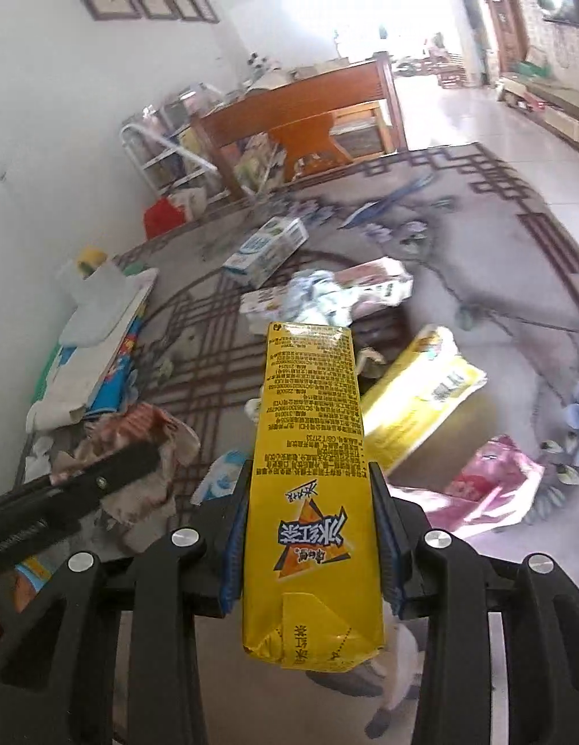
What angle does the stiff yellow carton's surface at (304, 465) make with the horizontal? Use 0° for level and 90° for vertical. 23 degrees
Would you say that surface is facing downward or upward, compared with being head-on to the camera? up
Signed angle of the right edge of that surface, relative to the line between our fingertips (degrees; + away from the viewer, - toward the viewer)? 1
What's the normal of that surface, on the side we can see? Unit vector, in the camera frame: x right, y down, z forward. [-0.02, -0.71, -0.70]
